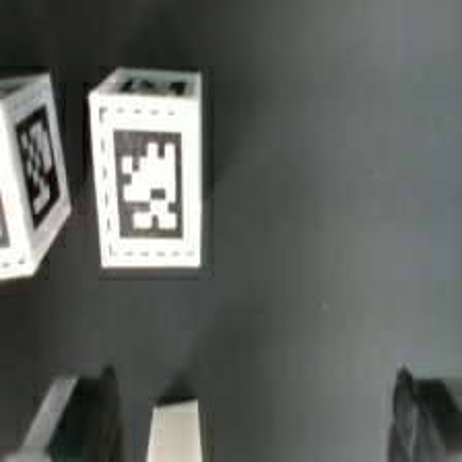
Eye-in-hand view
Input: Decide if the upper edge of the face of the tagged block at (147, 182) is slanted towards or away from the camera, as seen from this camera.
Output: Towards
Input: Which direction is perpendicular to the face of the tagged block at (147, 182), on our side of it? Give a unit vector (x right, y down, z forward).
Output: x=0.07, y=0.37, z=-0.93
